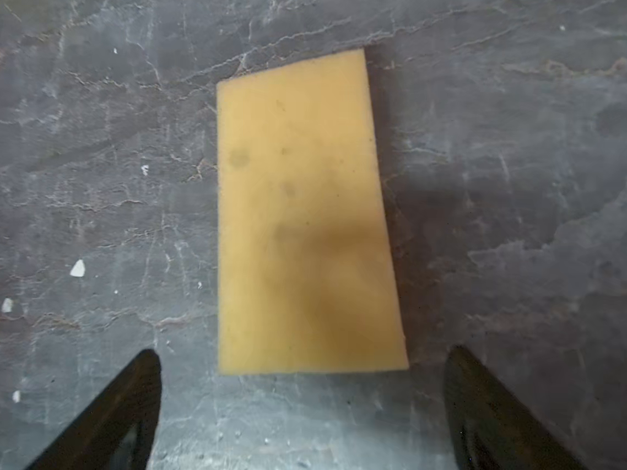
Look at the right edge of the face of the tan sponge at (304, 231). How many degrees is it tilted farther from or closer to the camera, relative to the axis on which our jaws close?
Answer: closer by 19 deg
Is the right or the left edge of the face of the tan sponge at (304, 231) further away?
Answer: left
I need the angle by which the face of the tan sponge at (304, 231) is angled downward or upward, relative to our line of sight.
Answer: up by 4 deg
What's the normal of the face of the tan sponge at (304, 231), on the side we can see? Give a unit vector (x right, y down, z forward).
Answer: (-0.28, -0.06, -0.96)
